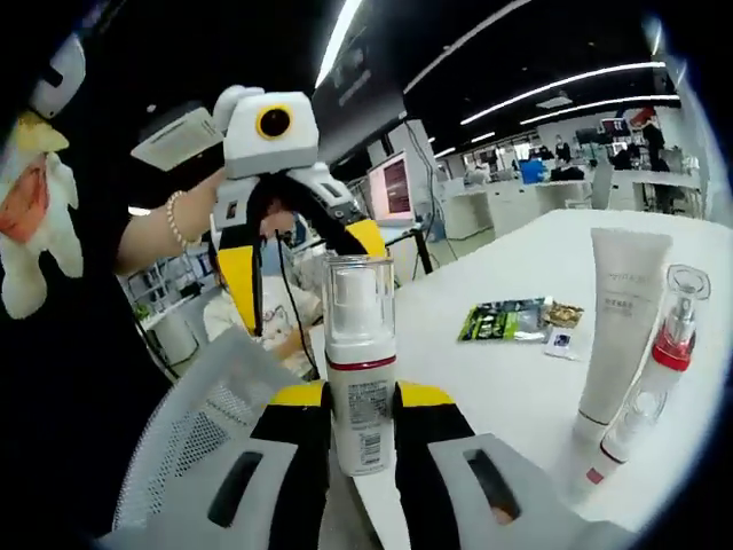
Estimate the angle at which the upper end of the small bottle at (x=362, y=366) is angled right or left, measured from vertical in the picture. 3 degrees left.
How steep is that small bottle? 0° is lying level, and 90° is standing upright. 69 degrees.
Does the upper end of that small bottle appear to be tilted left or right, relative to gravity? Right.
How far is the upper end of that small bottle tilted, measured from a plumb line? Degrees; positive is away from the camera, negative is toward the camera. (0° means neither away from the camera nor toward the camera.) 7
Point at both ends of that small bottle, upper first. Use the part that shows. (x=355, y=255) and (x=369, y=474)
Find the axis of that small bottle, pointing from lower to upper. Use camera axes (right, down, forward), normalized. (-0.05, -1.00, -0.05)
